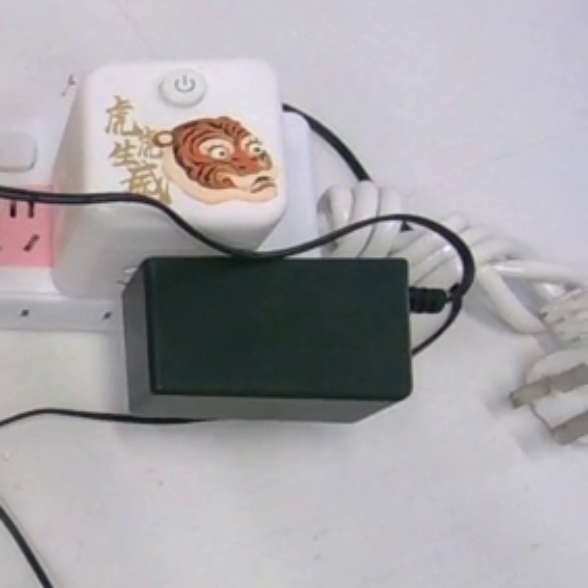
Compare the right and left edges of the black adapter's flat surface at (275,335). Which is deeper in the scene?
right
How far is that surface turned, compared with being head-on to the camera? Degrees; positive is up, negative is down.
13
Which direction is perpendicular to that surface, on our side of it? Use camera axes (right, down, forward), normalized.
(0.37, -0.24, -0.90)
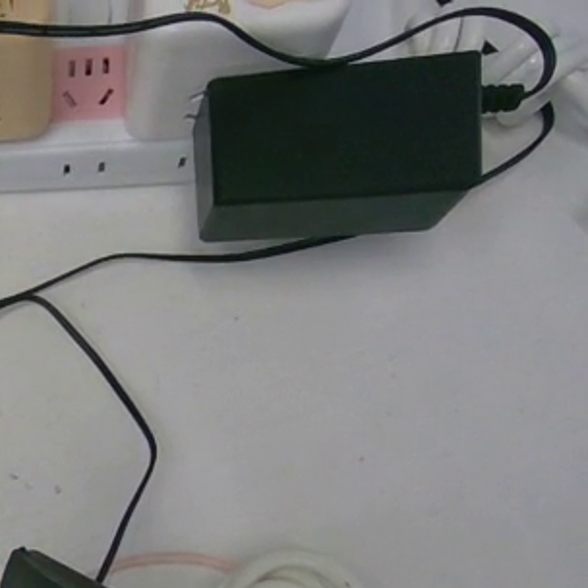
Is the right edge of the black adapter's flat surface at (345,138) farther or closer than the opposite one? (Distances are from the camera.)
farther
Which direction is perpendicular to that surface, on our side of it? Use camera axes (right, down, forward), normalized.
(0.25, -0.25, -0.93)
